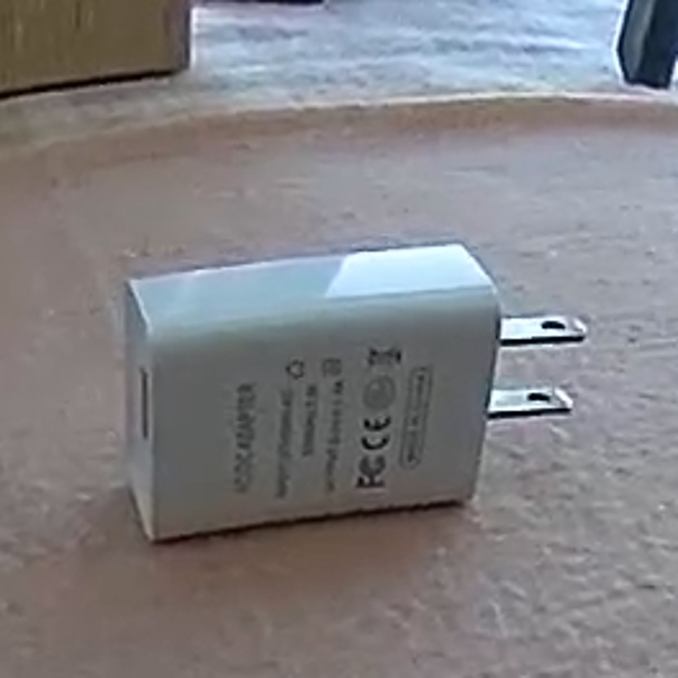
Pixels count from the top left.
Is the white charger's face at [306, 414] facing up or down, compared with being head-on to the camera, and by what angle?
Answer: down by 29 degrees
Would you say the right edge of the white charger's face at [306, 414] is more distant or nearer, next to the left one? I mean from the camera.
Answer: more distant
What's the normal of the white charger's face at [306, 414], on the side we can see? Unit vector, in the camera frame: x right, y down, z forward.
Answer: (0.25, 0.43, -0.87)
